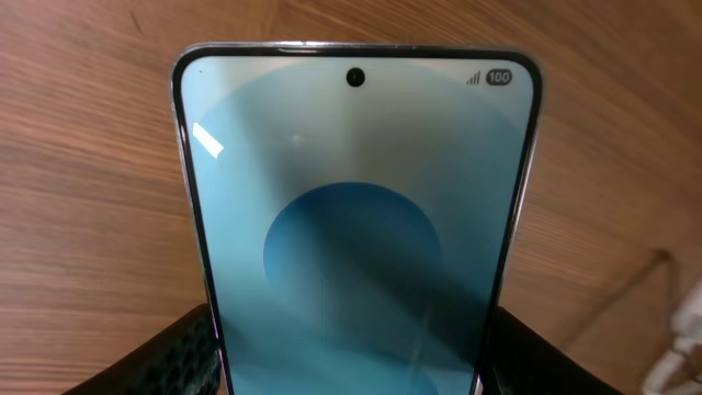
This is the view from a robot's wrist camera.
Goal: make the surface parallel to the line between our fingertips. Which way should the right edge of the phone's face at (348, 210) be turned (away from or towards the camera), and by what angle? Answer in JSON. {"turn": "away", "degrees": 2}
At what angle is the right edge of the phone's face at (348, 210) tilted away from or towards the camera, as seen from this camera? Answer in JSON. {"direction": "towards", "degrees": 3}
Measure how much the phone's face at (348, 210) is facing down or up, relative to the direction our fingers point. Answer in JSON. {"direction": "up", "degrees": 4}
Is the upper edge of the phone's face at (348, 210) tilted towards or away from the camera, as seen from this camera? Towards.
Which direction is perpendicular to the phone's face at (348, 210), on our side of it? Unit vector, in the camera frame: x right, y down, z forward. x=-0.03, y=0.38, z=-0.93
